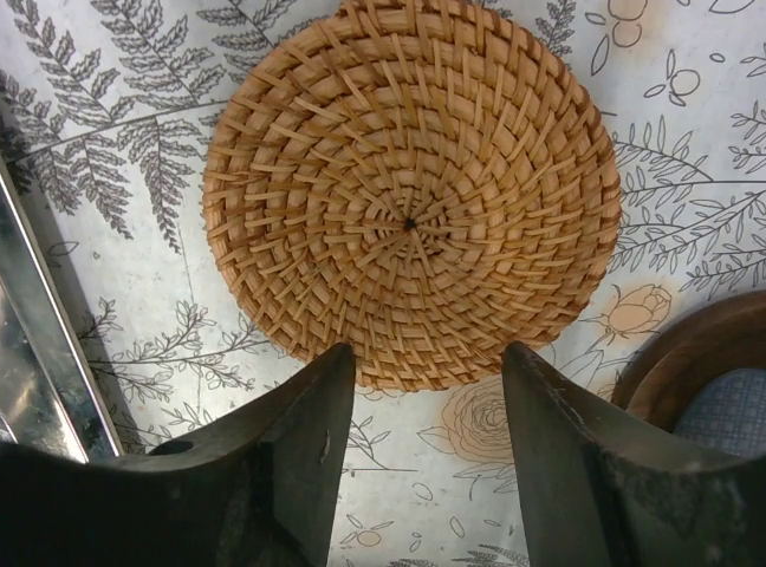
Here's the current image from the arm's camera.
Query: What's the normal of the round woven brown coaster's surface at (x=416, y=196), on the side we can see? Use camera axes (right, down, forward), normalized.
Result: [-0.06, 0.45, -0.89]
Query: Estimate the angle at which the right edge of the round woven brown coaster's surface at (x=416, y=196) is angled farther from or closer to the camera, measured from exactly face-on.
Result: 0 deg
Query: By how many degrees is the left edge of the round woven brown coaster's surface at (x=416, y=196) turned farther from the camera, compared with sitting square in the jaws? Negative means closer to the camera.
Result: -1
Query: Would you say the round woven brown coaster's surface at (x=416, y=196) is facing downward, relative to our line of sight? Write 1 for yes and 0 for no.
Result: 1
